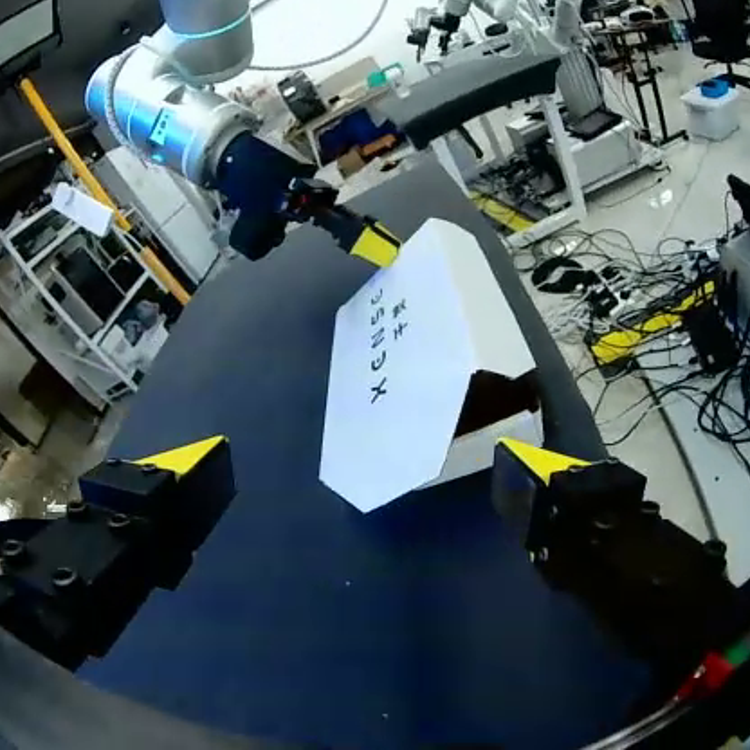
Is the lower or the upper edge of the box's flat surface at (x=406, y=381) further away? upper
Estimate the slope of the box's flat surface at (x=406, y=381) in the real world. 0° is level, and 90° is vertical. 24°
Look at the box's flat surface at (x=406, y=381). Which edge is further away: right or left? left
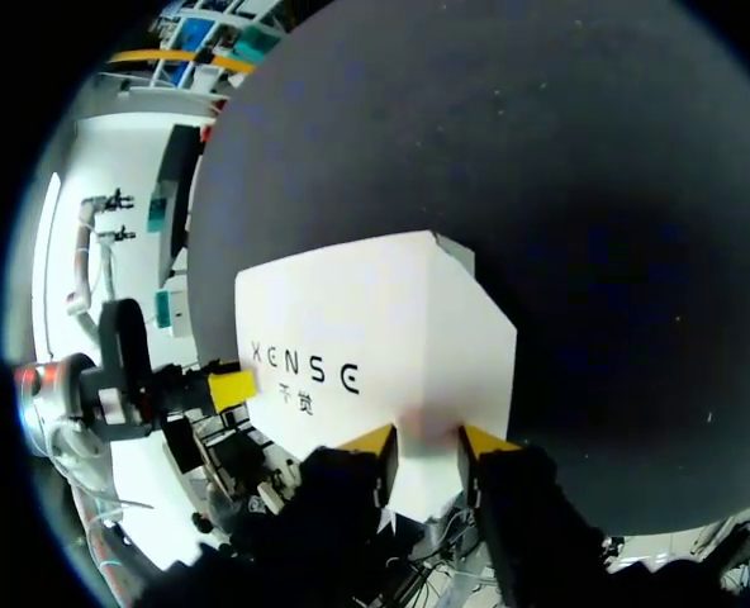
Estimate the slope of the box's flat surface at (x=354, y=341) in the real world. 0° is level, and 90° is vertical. 3°
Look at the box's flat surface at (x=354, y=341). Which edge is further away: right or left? left
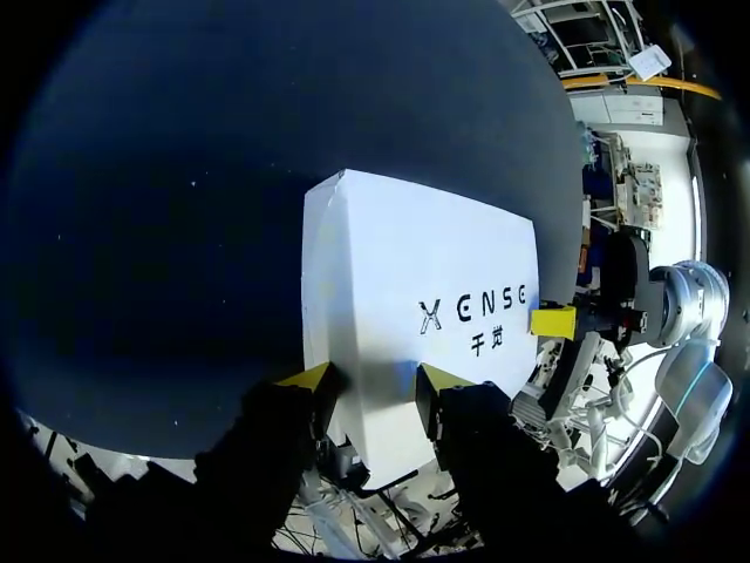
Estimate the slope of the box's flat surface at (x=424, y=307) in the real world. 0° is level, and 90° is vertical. 12°
